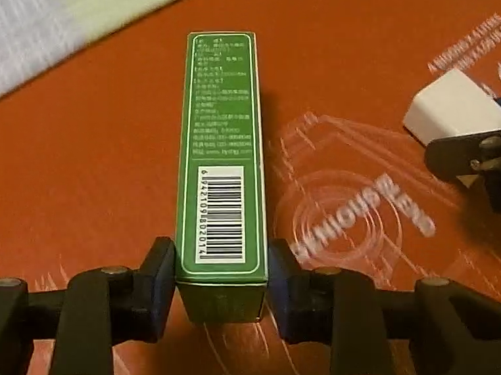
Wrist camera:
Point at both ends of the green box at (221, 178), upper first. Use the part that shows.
(221, 31) and (221, 324)
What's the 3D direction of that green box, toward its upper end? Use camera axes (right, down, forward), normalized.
(-0.03, -0.85, 0.52)
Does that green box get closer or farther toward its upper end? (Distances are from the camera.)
farther
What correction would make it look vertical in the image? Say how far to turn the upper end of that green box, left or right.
0 deg
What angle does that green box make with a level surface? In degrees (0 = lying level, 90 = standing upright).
4 deg
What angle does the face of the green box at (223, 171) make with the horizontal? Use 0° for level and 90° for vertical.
5 deg
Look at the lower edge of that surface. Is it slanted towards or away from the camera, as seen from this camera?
towards
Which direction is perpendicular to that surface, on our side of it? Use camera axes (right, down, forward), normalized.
(0.02, -0.53, -0.85)
